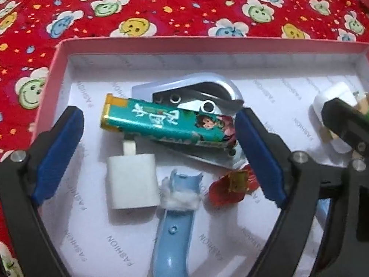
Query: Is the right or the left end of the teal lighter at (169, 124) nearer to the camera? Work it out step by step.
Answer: Ends: right (236, 136); left (103, 108)
Axis, left to right (right, down, forward): (0.94, 0.18, 0.29)
Result: the left end
